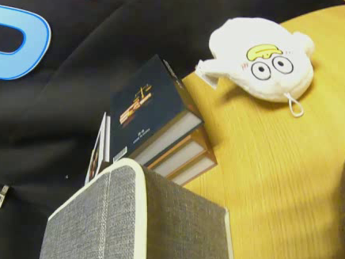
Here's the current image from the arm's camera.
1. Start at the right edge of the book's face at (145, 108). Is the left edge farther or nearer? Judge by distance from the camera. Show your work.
Normal (right, down, forward): x=-0.69, y=-0.51, z=-0.52
Result: farther
